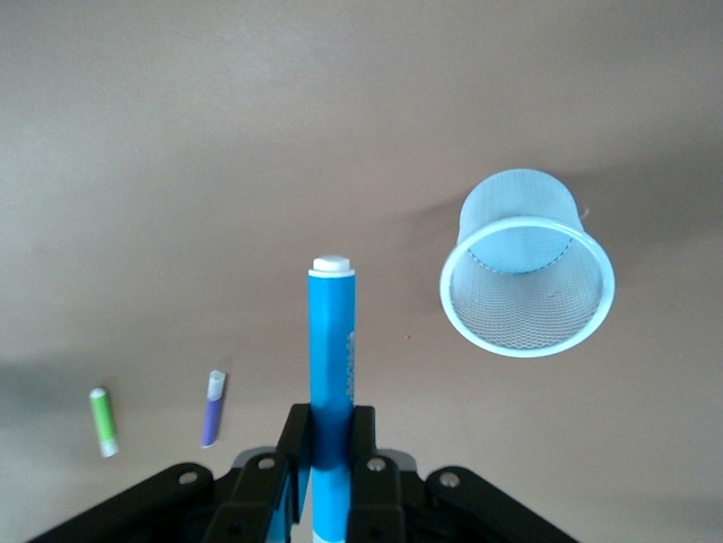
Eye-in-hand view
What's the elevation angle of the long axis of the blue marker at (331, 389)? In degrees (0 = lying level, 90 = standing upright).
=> 21 degrees
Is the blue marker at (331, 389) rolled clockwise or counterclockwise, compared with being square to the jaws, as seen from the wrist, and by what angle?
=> 2 degrees CW
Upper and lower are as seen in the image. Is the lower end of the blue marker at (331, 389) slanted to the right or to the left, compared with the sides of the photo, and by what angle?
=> 0 degrees
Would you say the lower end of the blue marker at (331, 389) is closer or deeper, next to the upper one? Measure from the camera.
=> deeper
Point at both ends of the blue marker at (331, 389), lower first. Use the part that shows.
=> (331, 542) and (332, 256)
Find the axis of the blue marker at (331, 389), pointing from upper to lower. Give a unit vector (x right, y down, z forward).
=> (-0.02, 0.99, 0.15)
